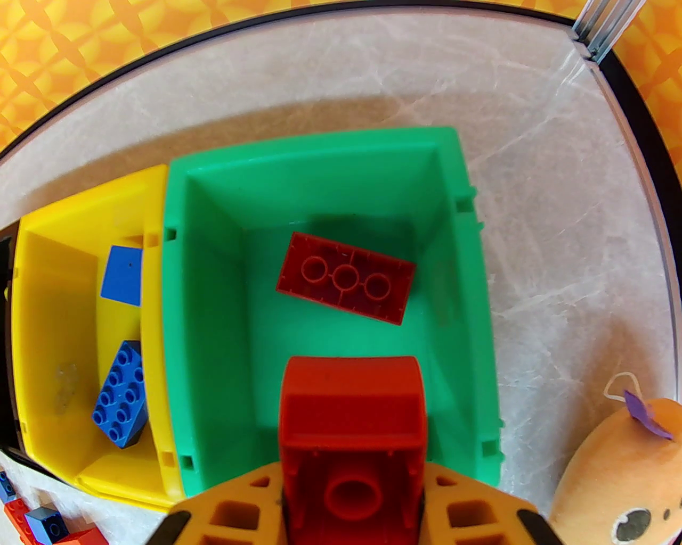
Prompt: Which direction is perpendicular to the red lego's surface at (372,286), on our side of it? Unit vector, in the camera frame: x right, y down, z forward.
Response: x=-0.11, y=-0.14, z=-0.98

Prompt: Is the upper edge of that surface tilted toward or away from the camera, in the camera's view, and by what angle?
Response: 6 degrees away

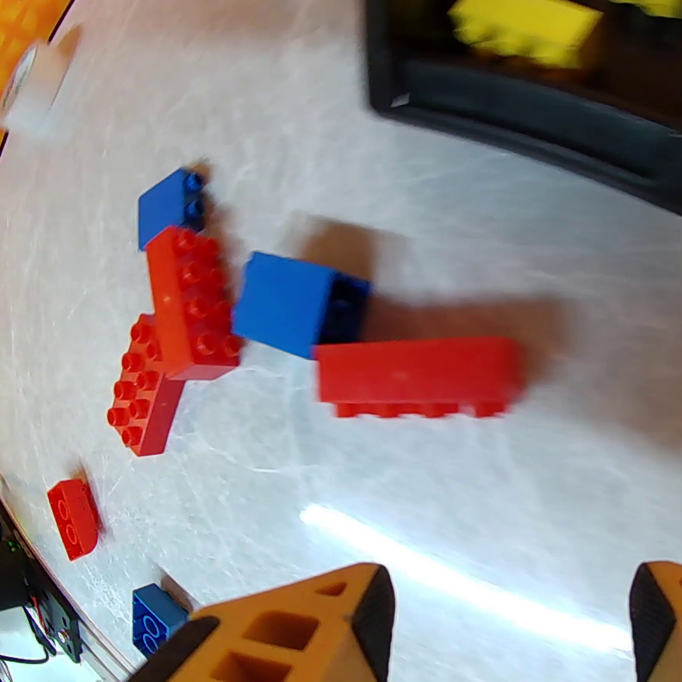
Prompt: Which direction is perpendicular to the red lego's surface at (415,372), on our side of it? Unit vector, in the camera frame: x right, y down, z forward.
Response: x=-0.49, y=-0.06, z=-0.87

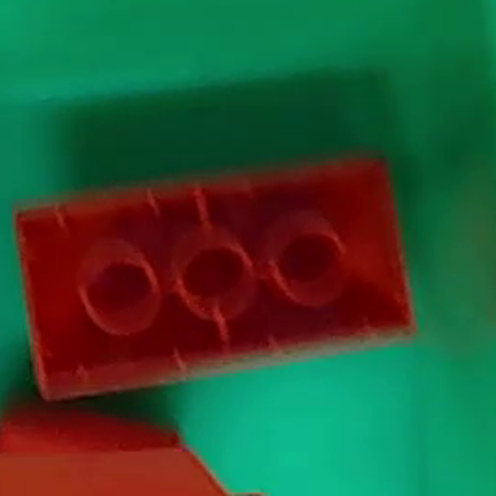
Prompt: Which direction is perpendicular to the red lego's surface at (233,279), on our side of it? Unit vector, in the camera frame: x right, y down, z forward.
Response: x=0.08, y=0.02, z=-1.00

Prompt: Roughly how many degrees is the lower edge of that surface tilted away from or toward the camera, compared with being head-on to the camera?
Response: 3 degrees away

